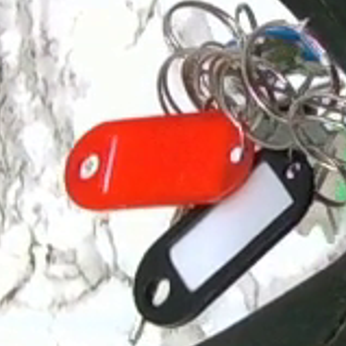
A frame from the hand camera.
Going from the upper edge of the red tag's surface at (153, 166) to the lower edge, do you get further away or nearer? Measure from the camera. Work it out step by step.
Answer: Normal (right, down, forward): x=-0.59, y=-0.18, z=-0.79
Result: nearer
